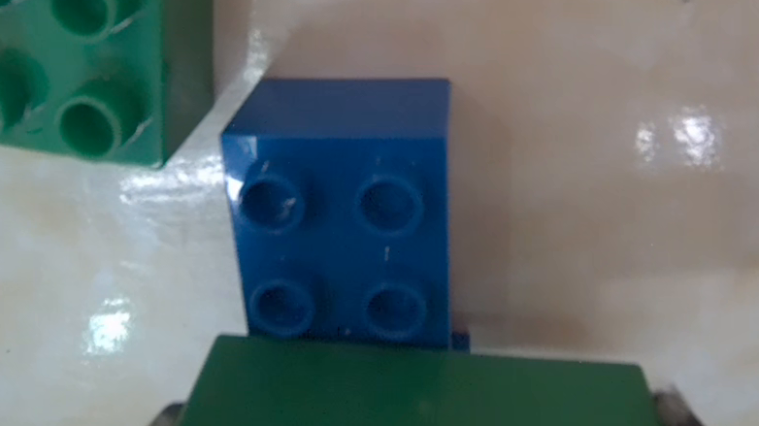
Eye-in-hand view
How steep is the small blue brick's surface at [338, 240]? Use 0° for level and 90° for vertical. 3°
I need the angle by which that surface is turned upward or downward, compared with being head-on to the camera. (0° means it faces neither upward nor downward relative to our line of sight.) Down by 32°
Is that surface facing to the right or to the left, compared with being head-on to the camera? Left
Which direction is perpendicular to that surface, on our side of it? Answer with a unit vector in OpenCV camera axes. (-0.07, 0.50, -0.86)
